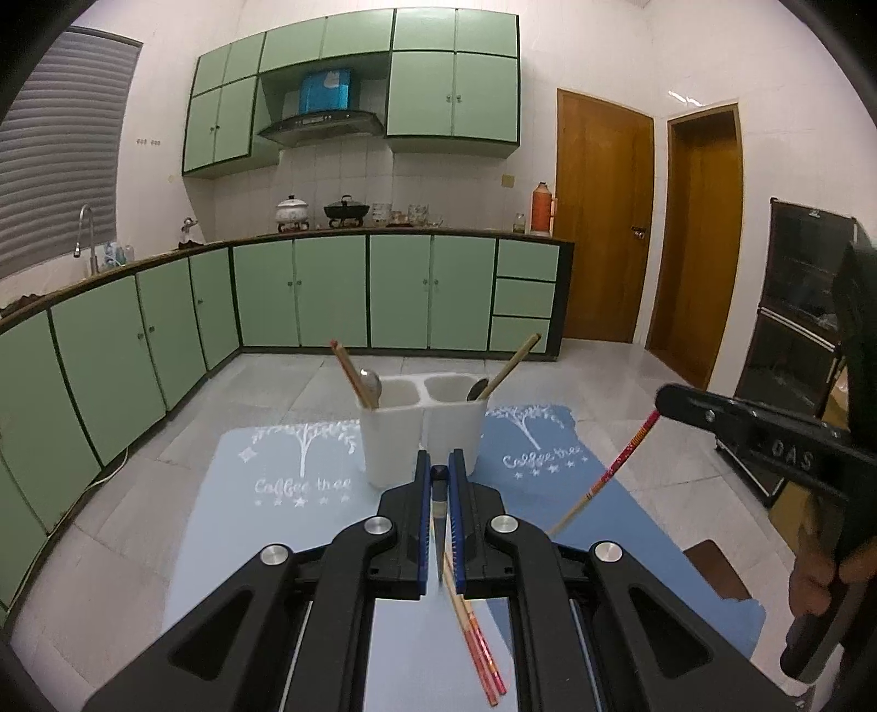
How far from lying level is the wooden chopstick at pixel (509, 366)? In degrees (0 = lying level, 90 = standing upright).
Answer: 59°
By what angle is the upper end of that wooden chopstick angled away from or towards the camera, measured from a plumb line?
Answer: 8° towards the camera
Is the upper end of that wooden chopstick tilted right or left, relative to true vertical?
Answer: Right
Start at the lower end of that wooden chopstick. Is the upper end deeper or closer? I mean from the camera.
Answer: Closer
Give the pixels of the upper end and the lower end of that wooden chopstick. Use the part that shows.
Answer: (539, 333) and (479, 399)
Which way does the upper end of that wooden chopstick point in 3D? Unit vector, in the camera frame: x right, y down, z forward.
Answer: x=0.50, y=-0.68, z=-0.54
